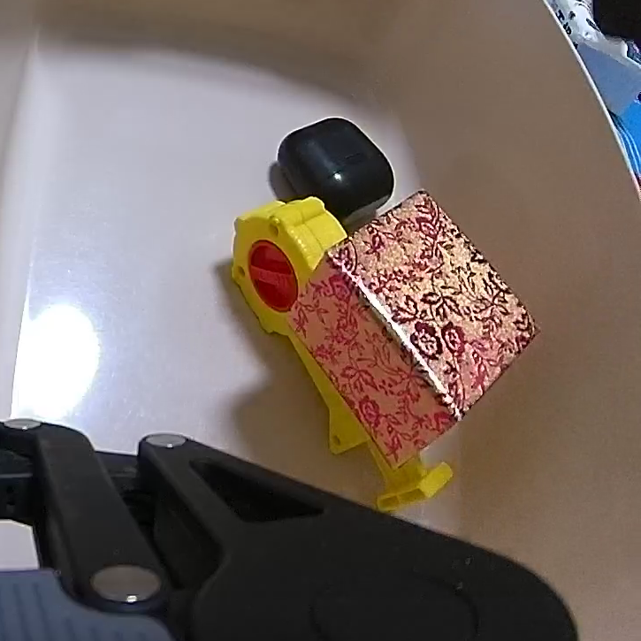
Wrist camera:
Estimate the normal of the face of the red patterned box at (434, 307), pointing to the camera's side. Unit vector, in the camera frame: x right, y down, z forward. x=0.41, y=-0.43, z=-0.81
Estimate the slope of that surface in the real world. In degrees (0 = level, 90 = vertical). 4 degrees.
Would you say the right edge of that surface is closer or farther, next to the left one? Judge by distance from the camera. Farther.
